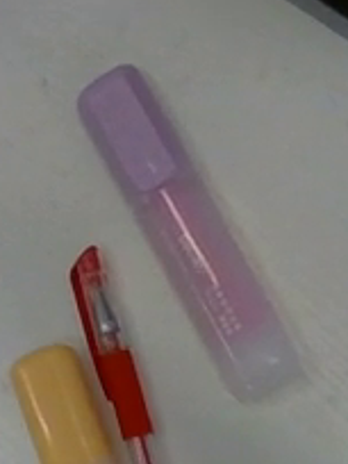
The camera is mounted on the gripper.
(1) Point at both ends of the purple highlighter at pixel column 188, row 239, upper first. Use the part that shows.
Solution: column 99, row 78 and column 272, row 391
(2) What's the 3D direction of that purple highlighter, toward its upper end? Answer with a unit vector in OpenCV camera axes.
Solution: (-0.48, -0.84, 0.25)
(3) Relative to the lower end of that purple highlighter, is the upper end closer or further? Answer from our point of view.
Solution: Further.
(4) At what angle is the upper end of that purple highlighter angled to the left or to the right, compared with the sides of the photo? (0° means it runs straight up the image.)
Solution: To the left by 29°.
